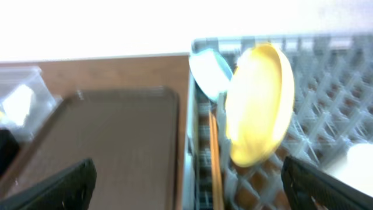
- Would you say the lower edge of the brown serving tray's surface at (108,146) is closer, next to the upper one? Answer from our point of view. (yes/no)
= yes
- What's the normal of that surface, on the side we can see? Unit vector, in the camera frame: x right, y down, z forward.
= x=-0.05, y=-0.73, z=-0.68
